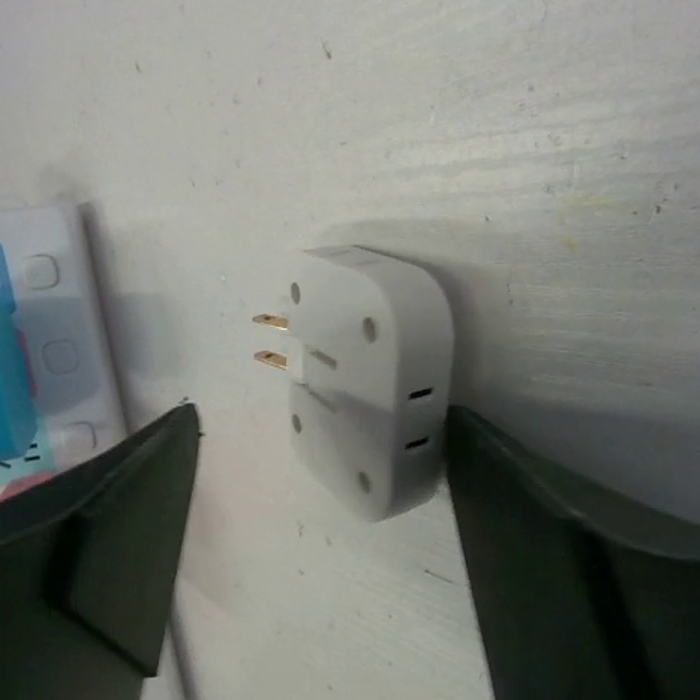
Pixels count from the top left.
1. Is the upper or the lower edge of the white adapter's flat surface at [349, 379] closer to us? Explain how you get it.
Normal (right, down, forward): (-0.80, 0.17, -0.57)
Result: upper
